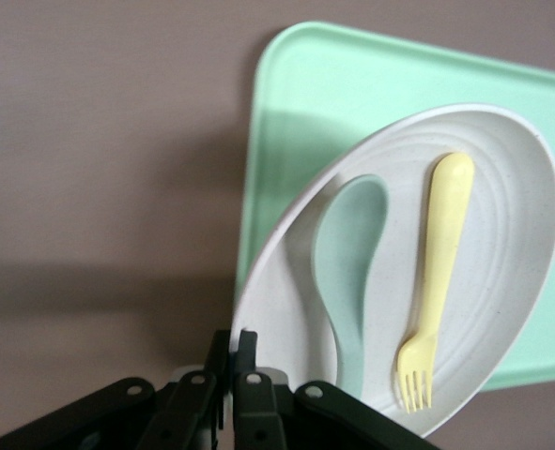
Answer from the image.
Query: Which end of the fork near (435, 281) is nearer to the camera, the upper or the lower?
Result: upper
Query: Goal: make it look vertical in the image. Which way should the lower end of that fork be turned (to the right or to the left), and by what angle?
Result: turn it right by 11 degrees
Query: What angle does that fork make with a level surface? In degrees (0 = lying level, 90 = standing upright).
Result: 4 degrees
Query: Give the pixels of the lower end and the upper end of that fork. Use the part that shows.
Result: (409, 412) and (458, 152)
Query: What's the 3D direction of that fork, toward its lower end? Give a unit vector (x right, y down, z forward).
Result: x=-0.04, y=0.96, z=0.29
